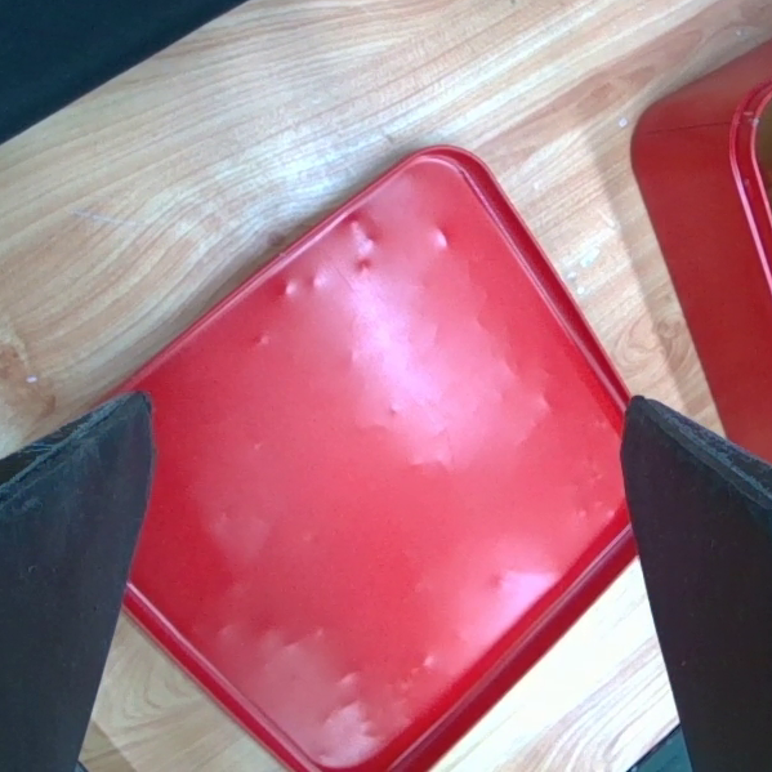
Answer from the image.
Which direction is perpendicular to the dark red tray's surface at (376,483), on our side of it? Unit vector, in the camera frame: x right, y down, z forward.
[0.38, 0.19, -0.91]
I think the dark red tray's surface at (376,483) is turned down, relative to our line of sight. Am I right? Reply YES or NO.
YES
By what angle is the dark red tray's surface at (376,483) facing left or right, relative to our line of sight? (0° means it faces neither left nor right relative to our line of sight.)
right by 23°
